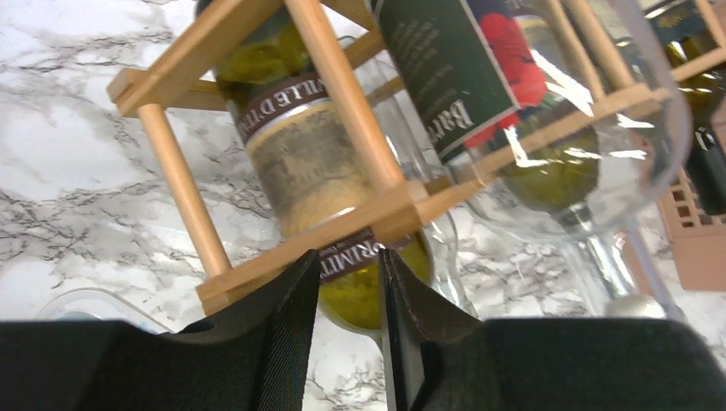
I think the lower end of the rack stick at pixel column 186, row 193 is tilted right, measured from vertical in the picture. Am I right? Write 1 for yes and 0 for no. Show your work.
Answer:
Ends: lower column 222, row 273; upper column 147, row 104
Result: 1
